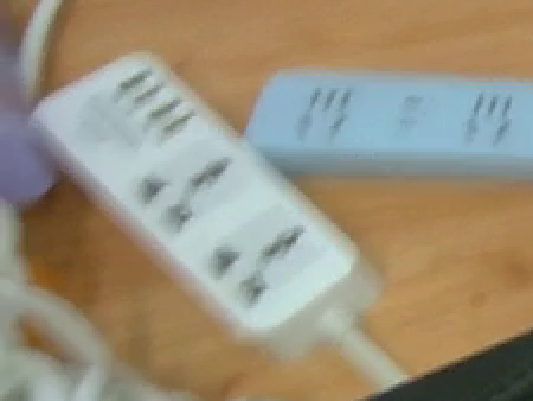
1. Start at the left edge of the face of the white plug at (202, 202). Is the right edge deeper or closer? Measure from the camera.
closer
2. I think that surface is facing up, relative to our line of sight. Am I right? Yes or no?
yes
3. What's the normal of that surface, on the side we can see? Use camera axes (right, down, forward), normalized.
[-0.34, -0.50, -0.80]
